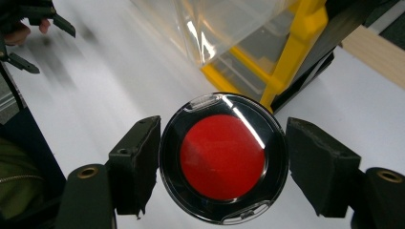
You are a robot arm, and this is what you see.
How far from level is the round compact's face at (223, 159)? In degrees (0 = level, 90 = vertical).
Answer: 12 deg.
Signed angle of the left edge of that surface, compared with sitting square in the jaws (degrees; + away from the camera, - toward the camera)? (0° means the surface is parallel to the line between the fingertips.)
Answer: 0
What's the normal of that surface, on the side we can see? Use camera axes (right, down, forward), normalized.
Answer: [0.01, -0.19, -0.98]
